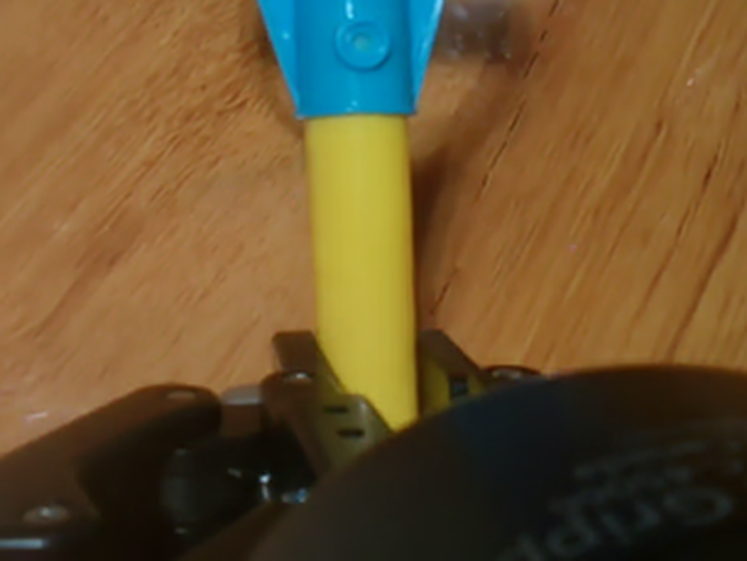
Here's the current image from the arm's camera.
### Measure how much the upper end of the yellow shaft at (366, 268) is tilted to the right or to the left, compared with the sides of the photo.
left by 4°

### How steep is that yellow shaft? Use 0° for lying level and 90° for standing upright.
20°

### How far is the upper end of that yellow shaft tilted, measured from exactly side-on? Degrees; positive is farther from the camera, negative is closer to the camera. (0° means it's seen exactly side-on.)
-5

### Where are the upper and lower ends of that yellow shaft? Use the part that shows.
(355, 115) and (378, 428)

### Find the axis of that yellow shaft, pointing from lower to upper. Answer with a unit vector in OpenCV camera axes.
[-0.06, -0.99, -0.10]

